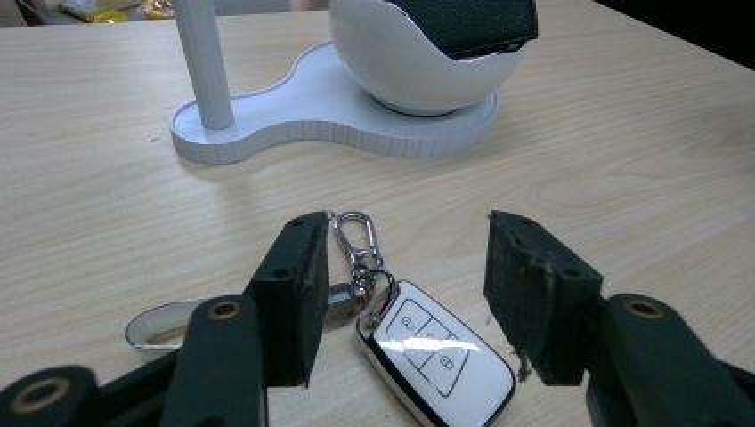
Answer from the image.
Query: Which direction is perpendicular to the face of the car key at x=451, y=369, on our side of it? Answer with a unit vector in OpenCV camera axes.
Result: x=0.07, y=-0.60, z=-0.80
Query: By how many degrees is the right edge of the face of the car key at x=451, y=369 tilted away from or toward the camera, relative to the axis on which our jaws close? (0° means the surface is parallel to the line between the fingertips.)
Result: Away by 4°
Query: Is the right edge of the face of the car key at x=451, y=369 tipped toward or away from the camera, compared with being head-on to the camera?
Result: Away
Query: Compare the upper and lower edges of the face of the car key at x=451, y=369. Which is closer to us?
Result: Lower
